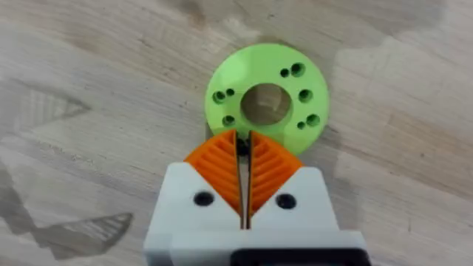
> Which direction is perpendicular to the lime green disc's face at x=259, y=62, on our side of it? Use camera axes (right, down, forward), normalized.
x=-0.06, y=0.33, z=-0.94
